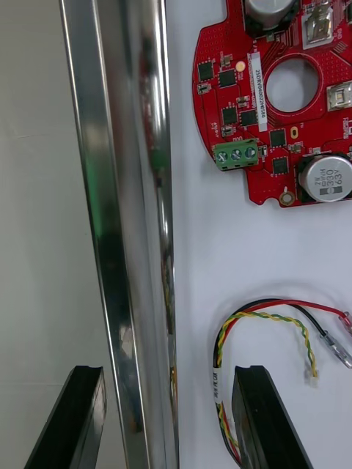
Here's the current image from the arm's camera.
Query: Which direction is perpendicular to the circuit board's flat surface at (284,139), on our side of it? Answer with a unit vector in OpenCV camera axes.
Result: (-0.21, 0.30, -0.93)
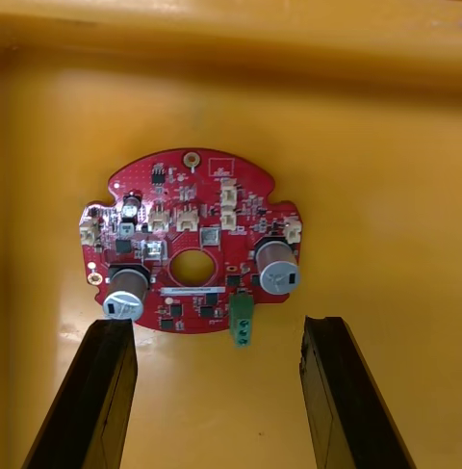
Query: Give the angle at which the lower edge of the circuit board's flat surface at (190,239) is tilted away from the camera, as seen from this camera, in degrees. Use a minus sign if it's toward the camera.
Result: 33
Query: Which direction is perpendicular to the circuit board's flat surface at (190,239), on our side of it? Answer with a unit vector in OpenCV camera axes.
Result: (0.07, 0.53, -0.84)
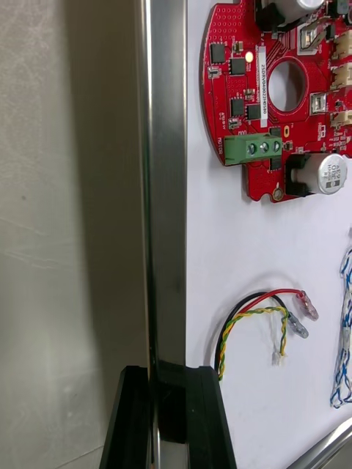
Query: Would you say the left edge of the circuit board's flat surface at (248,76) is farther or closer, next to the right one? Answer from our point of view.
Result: Closer.
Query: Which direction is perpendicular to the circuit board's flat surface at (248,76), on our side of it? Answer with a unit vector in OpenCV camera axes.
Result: (0.39, 0.30, -0.87)
